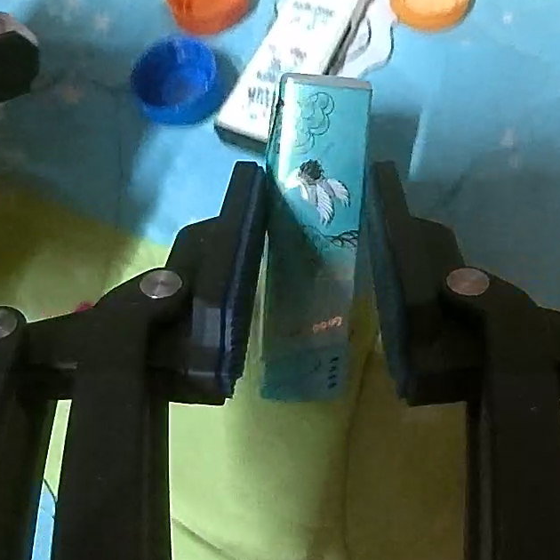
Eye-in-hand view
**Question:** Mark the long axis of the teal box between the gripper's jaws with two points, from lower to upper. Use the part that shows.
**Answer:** (301, 402) and (323, 76)

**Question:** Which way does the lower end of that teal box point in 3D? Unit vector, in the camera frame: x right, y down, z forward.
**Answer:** [-0.07, 0.99, 0.09]

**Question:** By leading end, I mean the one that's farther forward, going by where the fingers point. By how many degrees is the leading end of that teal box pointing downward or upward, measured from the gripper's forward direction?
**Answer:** upward by 55°

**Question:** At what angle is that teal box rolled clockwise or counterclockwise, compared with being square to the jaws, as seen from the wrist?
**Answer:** clockwise by 4°

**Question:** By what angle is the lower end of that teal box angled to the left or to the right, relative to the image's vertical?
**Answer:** to the left by 4°

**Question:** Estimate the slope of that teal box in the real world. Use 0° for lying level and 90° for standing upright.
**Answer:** 18°

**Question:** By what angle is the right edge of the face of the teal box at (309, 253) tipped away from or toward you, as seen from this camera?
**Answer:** away from me by 7°

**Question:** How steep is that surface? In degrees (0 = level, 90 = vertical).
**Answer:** 23°

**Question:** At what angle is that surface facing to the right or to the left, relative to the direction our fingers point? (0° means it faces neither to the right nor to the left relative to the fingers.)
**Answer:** to the right by 9°

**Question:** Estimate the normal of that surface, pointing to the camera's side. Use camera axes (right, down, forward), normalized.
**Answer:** [0.06, 0.10, -0.99]

